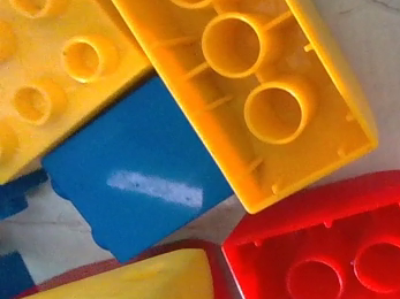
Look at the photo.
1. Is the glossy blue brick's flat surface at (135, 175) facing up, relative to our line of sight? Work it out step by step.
Normal (right, down, forward): (-0.39, 0.29, -0.87)
Result: no
